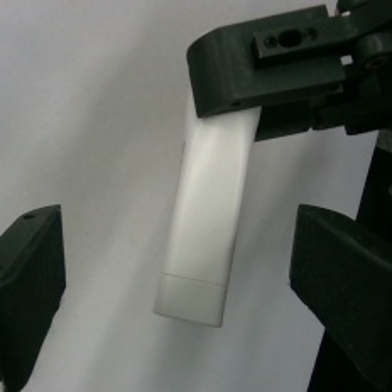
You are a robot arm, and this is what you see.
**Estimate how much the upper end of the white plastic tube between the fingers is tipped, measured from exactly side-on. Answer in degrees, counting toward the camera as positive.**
-7

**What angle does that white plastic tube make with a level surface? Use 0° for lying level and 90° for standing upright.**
14°.

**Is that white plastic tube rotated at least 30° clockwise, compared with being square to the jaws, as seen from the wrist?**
No.

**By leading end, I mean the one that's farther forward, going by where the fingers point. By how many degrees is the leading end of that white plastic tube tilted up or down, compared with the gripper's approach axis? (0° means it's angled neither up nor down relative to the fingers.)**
Up by 66°.

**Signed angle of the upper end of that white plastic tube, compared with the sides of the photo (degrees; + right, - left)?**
11

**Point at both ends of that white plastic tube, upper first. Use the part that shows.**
column 228, row 103 and column 184, row 320

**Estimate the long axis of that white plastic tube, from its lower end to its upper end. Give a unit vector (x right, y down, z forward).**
x=0.20, y=-0.97, z=0.15

